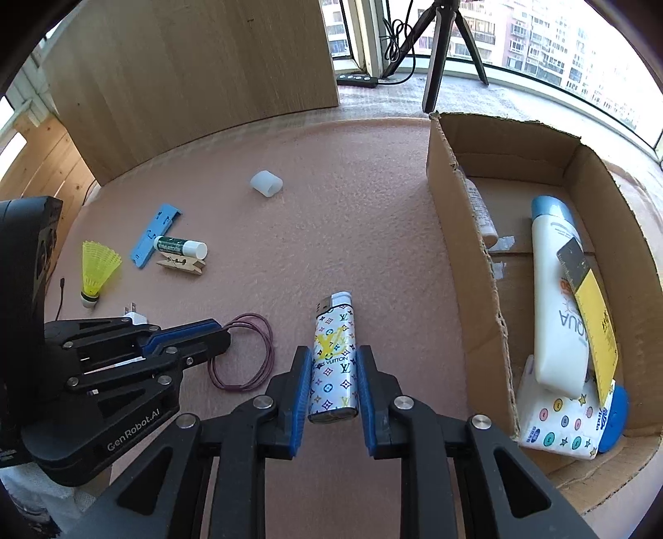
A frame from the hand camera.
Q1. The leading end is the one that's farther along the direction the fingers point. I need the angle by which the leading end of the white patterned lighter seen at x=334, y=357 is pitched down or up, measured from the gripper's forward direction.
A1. 28° up.

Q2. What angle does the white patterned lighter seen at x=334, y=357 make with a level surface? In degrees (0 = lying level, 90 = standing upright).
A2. 25°.

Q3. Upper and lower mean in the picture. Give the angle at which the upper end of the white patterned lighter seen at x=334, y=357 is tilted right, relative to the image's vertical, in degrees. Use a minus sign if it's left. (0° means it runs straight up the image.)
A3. 4

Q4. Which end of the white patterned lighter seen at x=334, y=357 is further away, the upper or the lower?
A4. Upper.

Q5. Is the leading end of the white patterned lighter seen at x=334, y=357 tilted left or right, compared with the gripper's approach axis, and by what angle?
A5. 4° right.

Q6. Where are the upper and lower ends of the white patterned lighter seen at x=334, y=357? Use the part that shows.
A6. x=338, y=291 and x=329, y=423

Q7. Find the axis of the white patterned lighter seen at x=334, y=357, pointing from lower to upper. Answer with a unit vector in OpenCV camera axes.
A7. (0.07, -0.63, 0.78)

